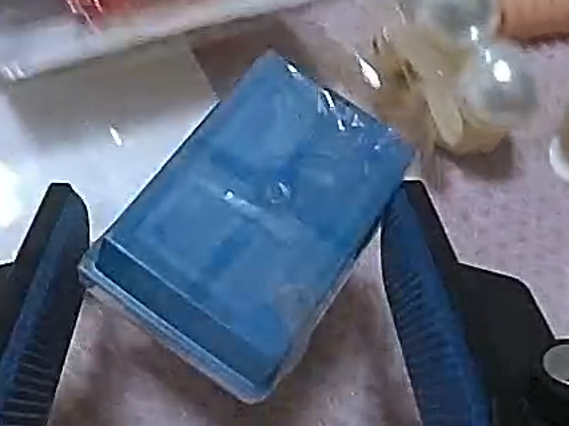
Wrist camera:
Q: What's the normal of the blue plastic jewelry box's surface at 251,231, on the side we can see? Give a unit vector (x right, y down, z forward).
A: [0.27, -0.28, -0.92]
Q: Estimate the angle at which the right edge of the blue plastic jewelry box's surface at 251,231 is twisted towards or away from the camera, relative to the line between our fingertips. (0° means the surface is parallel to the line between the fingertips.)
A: 11° away
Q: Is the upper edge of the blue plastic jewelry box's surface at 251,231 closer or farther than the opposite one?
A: farther
